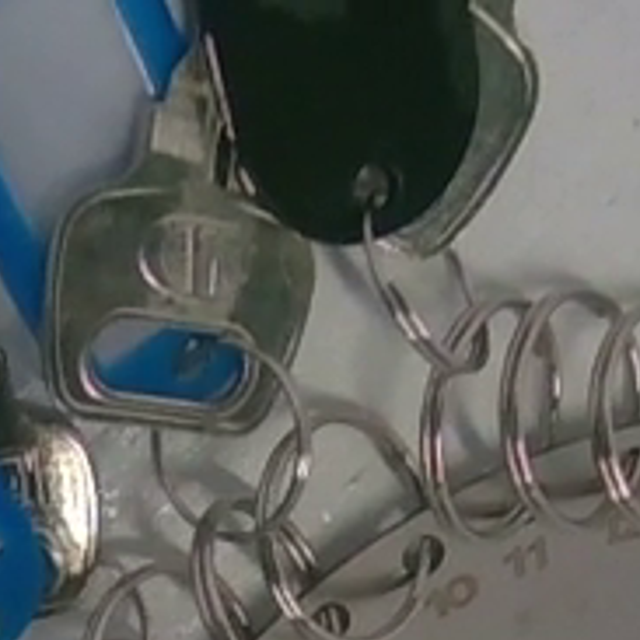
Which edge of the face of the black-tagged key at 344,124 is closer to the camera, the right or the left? Left
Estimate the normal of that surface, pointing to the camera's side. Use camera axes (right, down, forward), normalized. (0.35, 0.18, -0.92)
